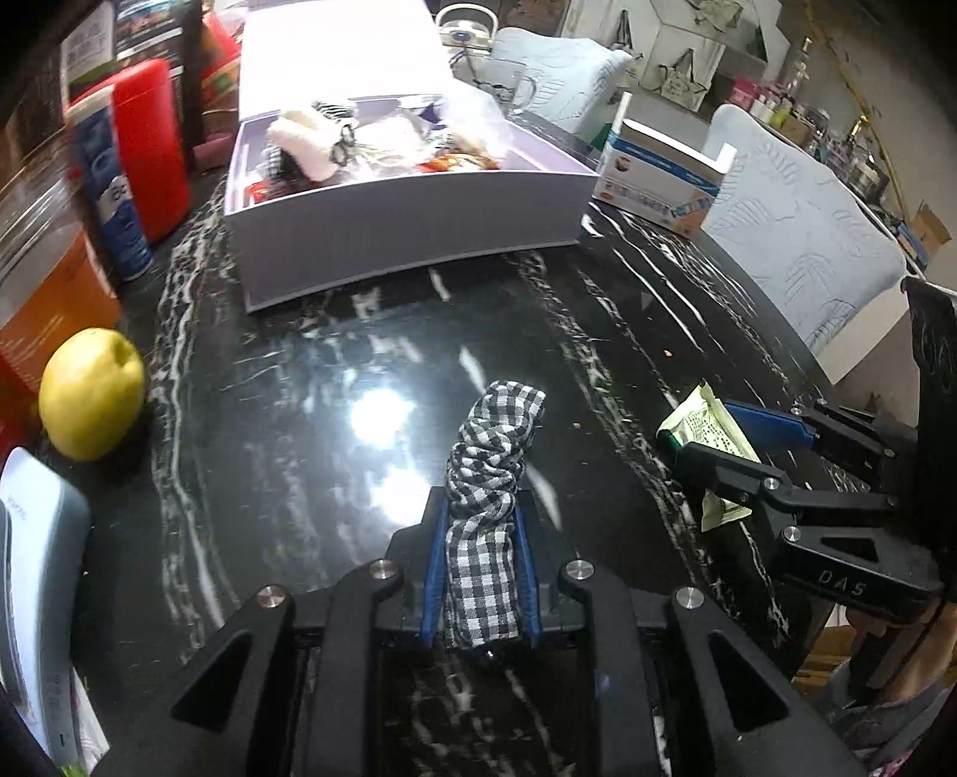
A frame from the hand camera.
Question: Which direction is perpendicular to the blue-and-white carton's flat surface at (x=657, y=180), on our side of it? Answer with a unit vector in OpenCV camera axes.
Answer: [-0.20, 0.76, -0.62]

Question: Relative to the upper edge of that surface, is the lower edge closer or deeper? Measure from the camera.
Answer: deeper

